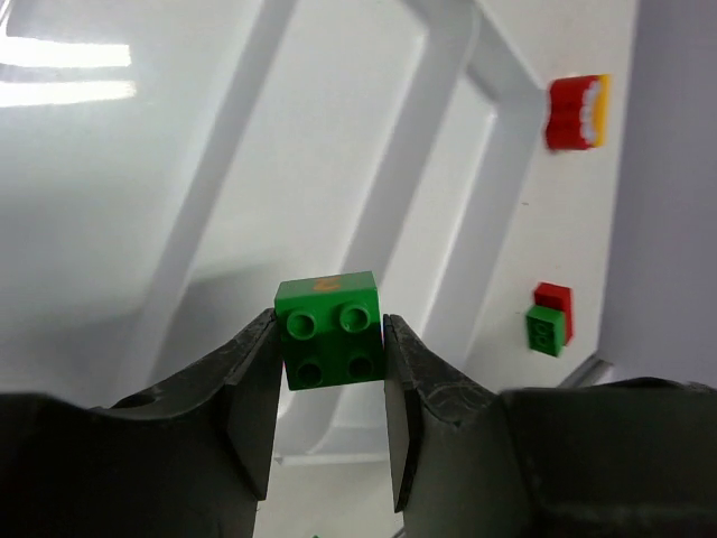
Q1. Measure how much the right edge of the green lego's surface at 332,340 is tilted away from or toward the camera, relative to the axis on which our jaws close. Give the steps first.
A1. Normal (right, down, forward): (0.04, 0.25, -0.97)
Line between the fingertips: (1.00, 0.00, 0.01)
Result: 2 degrees away from the camera

